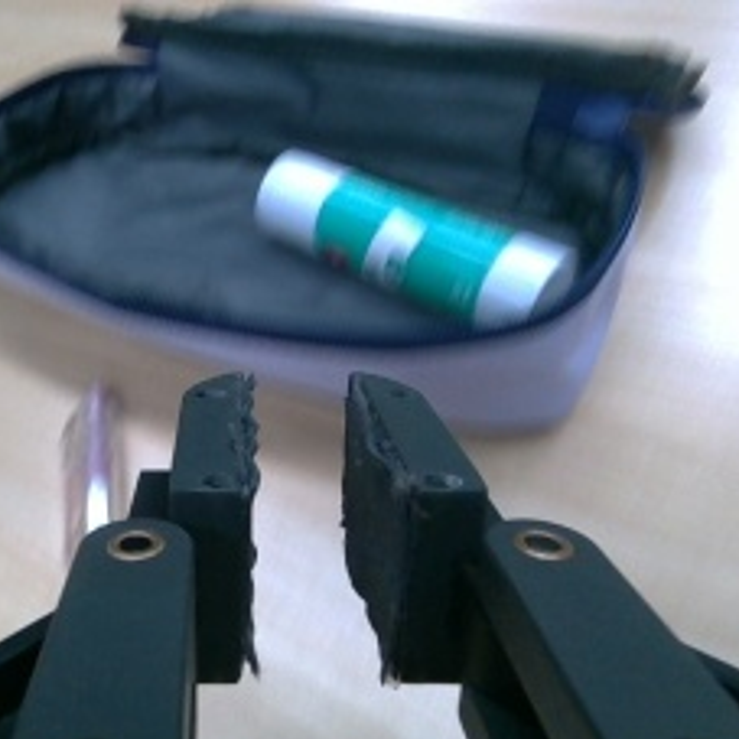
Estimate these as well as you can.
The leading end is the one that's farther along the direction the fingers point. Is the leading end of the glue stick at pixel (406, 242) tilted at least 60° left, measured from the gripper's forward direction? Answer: no
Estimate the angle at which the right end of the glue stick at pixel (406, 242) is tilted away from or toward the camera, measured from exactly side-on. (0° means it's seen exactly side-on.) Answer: toward the camera by 29°
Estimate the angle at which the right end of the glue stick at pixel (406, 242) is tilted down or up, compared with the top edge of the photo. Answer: down by 22°
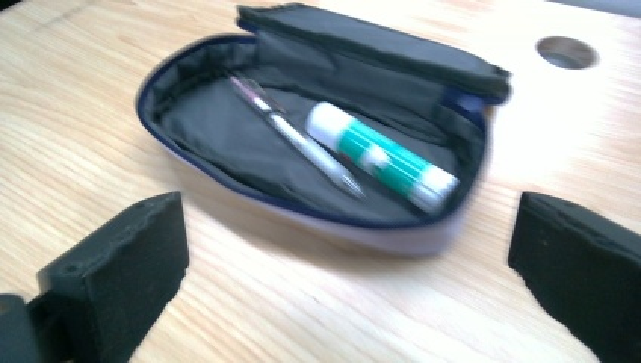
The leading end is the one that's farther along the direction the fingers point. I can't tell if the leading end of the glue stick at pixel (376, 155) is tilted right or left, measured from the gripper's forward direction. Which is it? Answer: left
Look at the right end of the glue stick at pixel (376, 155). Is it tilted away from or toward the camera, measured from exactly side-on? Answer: toward the camera
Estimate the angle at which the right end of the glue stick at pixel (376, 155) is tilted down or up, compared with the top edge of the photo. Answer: down by 31°
